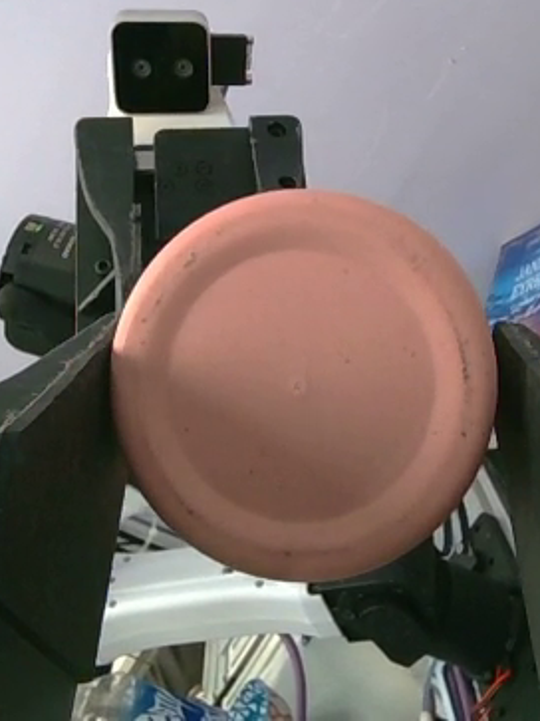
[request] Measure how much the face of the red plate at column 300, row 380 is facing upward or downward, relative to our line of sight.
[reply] 2° downward.
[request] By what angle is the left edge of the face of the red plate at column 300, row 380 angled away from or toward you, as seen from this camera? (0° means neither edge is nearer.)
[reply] 2° away from me.
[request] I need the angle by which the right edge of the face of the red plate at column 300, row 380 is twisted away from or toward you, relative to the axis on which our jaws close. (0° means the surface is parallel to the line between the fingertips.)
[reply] 1° away from me.
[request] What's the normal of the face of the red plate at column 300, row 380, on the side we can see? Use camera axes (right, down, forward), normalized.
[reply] [-0.07, 0.02, -1.00]
